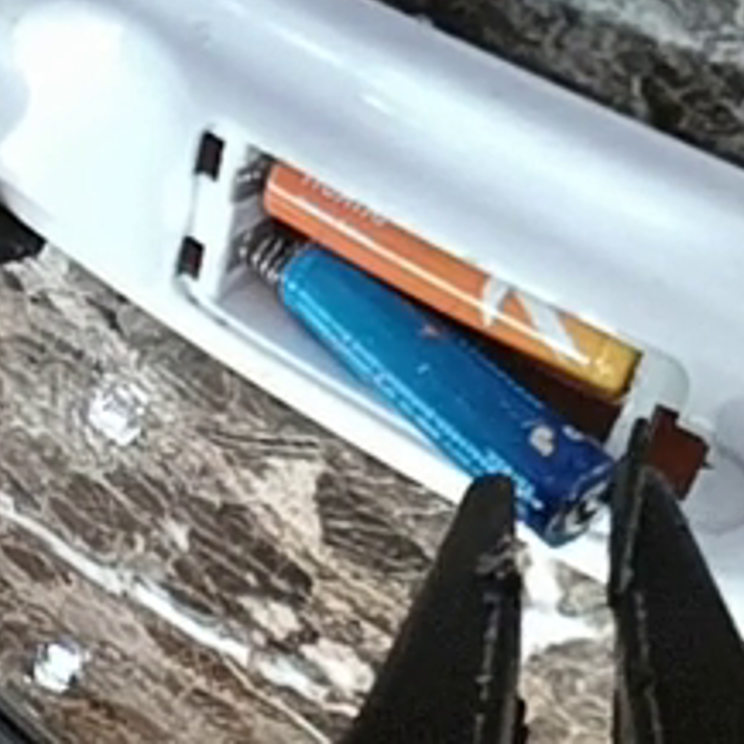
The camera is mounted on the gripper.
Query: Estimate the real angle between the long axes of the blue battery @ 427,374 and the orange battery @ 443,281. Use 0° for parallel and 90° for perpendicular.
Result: 13 deg
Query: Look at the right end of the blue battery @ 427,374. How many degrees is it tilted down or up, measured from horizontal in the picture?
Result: down by 38 deg
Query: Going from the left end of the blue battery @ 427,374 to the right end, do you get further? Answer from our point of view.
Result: no
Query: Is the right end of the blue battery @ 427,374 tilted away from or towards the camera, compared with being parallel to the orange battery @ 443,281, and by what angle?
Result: towards the camera by 10 deg
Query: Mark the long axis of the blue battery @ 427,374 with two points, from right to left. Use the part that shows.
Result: 602,505 and 258,235
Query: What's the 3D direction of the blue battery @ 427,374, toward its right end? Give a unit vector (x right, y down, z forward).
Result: [0.68, 0.58, -0.45]
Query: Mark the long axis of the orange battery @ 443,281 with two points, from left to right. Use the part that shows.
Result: 258,178 and 631,377
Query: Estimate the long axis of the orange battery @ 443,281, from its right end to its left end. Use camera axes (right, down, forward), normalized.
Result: [-0.83, -0.48, 0.29]
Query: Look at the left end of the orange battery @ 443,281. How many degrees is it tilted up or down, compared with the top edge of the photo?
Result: up by 28 deg
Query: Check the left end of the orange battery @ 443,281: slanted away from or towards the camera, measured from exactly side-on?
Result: away from the camera
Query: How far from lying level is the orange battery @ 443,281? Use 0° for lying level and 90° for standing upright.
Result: 1 deg
